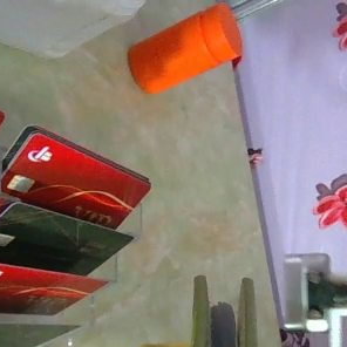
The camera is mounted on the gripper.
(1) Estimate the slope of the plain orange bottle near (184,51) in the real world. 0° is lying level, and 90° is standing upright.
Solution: 89°.
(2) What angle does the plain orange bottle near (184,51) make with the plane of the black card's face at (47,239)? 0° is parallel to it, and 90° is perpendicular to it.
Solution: 25°.
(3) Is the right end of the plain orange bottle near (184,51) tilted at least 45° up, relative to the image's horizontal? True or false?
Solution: False.
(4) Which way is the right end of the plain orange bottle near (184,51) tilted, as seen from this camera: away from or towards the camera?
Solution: Towards.
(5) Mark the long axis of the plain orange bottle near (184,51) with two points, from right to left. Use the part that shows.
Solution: (237,25) and (133,76)
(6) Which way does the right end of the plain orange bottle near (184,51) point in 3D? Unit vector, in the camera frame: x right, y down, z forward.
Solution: x=0.82, y=-0.28, z=-0.50
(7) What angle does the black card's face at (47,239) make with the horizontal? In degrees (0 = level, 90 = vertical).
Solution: 65°.
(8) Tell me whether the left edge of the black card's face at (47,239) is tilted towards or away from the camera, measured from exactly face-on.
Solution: Towards.
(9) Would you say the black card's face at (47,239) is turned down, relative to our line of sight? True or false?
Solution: True.
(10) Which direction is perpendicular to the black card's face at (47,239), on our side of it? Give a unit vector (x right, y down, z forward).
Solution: x=0.41, y=0.71, z=-0.57
